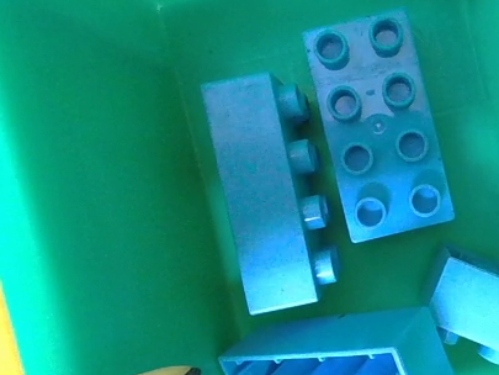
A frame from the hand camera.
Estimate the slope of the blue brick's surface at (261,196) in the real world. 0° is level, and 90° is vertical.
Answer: 3°
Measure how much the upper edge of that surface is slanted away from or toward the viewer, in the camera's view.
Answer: 0°
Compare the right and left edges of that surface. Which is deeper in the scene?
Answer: the left edge
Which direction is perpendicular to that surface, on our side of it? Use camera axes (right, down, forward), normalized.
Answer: (-0.25, -0.01, -0.97)
